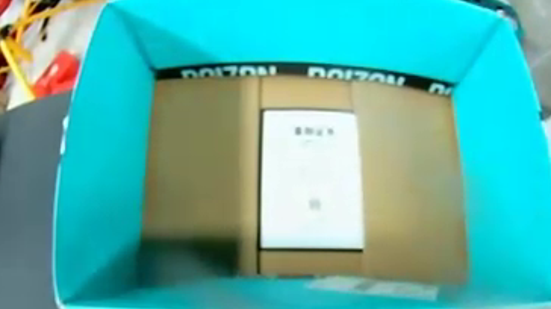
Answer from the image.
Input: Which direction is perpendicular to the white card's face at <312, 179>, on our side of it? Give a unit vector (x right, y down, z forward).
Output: [-0.05, -0.33, -0.94]
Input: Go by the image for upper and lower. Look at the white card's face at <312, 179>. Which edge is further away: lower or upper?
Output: upper
